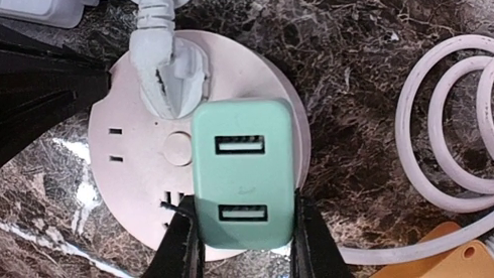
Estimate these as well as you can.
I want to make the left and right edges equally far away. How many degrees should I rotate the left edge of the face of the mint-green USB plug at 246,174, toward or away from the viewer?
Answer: Turn it toward the viewer by 6 deg.
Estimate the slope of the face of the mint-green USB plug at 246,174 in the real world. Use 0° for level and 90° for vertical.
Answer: 4 deg.
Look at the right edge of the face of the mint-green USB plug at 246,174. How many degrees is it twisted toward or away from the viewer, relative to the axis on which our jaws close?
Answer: Toward by 4 deg.
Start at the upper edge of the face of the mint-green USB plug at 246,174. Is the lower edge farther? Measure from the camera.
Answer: Yes.
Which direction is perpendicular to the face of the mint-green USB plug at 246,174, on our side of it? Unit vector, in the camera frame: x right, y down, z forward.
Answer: (-0.10, 0.09, -0.99)
